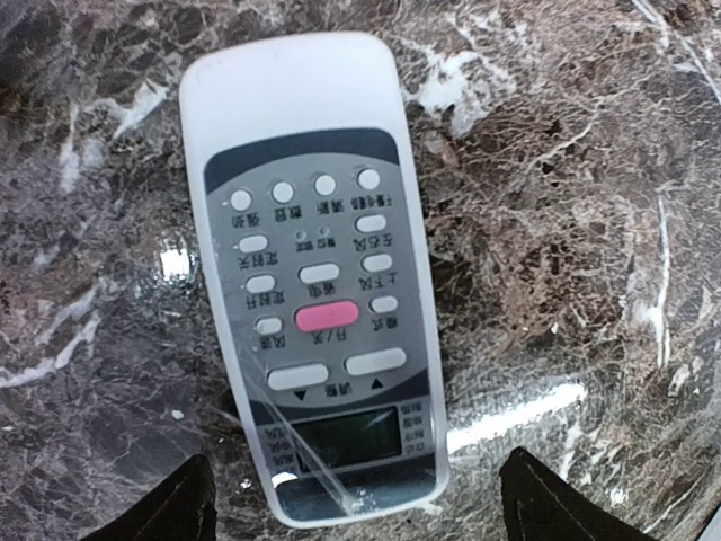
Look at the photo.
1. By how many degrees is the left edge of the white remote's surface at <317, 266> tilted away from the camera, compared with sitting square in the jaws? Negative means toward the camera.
-7
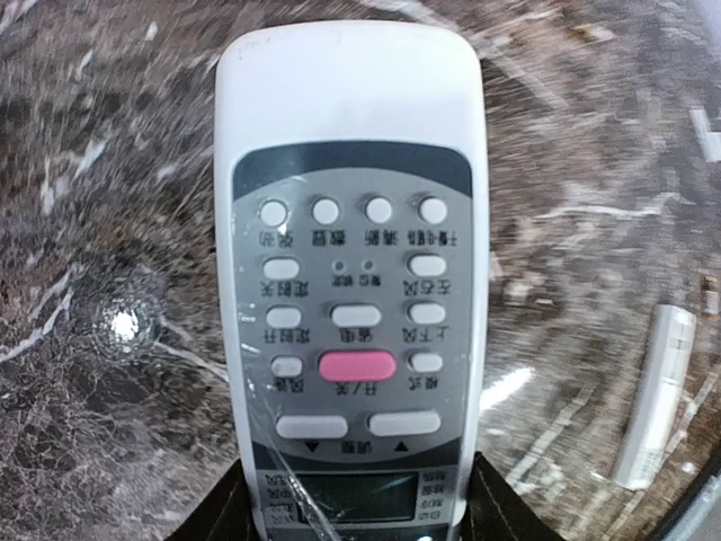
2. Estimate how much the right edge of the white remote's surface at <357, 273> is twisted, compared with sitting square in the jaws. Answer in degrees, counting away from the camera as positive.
0
